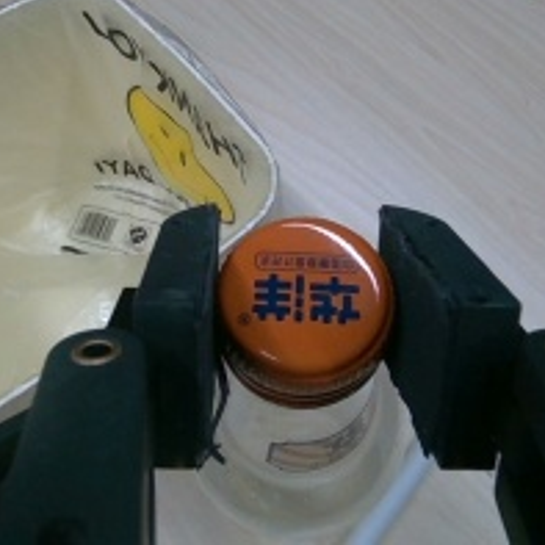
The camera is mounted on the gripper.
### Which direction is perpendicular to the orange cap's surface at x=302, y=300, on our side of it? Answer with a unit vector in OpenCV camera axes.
[0.00, -0.43, -0.90]

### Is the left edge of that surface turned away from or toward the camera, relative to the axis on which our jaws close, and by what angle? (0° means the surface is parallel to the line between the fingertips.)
2° away.

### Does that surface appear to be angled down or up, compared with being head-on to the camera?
Up.

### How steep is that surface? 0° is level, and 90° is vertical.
2°.

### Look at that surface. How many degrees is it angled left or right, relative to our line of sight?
3° right.

